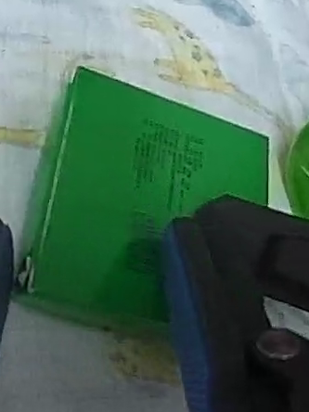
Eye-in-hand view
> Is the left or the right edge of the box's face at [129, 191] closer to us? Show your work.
Normal (right, down, forward): [0.46, -0.27, -0.85]
Result: The left edge
